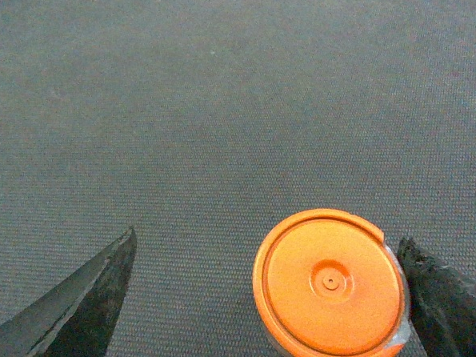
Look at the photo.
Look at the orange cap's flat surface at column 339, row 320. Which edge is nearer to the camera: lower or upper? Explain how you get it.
Normal (right, down, forward): [-0.04, -0.51, -0.86]
Result: Lower.

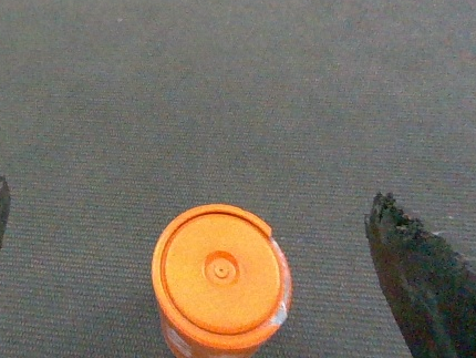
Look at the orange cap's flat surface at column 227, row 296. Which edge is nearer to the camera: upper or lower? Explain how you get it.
Normal (right, down, forward): [0.11, -0.48, -0.87]
Result: Lower.

